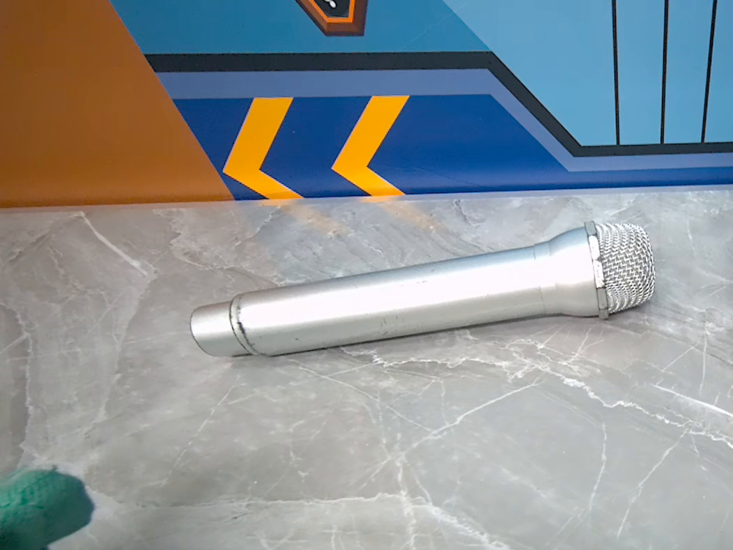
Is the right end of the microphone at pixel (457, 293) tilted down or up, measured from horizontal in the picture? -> Up
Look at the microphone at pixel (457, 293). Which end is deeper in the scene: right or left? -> Left
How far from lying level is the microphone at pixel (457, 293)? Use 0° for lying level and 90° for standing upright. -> 4 degrees
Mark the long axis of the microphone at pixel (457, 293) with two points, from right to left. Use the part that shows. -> (653, 260) and (193, 337)
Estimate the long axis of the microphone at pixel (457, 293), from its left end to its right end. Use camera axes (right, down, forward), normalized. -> x=0.90, y=-0.22, z=-0.39
